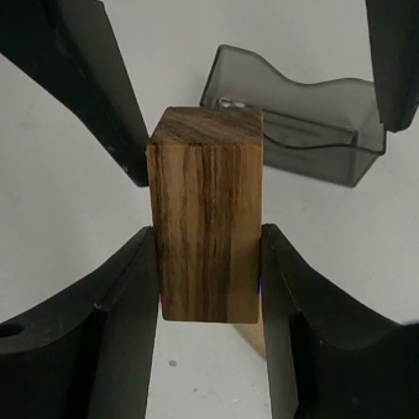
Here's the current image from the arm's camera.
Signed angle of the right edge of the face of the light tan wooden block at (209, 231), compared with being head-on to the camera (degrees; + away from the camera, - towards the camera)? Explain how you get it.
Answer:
Normal (right, down, forward): x=-0.09, y=0.50, z=-0.86
Result: -6
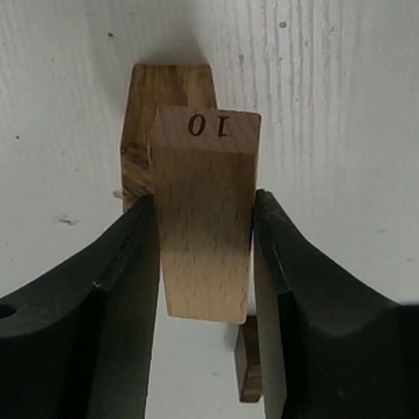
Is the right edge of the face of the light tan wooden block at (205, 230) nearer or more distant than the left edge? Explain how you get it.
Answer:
Normal (right, down, forward): x=-0.12, y=0.68, z=-0.72
Result: nearer
